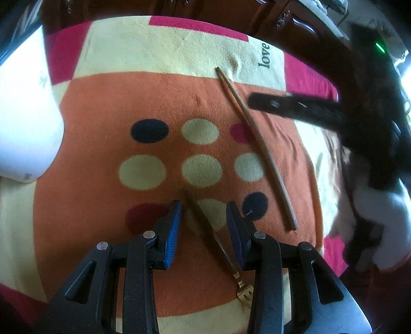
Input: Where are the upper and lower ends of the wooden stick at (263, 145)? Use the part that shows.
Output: (218, 66) and (294, 230)
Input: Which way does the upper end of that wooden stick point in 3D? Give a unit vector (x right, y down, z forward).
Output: [-0.33, -0.91, 0.23]
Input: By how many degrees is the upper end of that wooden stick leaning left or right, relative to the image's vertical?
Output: 25° left.
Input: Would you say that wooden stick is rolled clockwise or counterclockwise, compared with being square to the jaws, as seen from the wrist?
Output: Counterclockwise.
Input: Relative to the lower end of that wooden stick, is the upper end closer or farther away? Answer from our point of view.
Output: Farther away.
